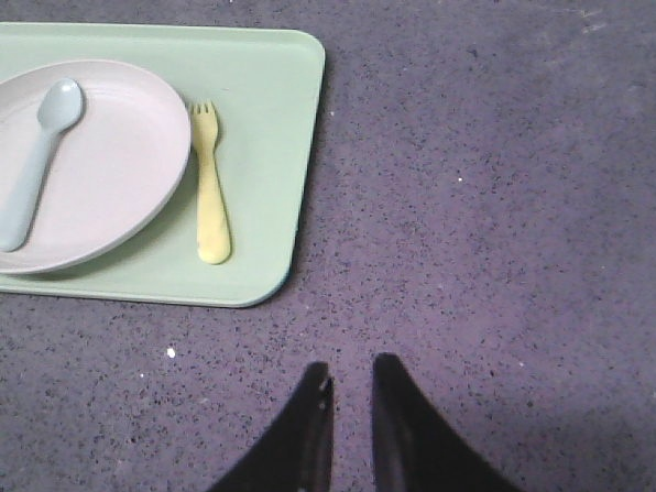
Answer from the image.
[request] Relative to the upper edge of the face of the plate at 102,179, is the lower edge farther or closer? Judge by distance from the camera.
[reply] closer
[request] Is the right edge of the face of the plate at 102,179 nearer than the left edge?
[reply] yes
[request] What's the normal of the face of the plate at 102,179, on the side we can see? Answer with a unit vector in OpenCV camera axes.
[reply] (-0.08, -0.52, -0.85)
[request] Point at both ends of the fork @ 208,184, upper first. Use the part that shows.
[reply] 201,101 and 216,263
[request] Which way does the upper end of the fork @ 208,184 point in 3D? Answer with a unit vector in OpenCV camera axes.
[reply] (-0.18, -0.84, 0.51)
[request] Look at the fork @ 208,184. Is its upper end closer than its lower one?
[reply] no
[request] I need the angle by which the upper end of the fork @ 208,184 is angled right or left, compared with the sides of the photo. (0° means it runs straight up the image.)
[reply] left by 5°
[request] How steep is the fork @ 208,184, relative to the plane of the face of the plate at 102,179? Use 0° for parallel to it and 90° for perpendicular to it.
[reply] 1°
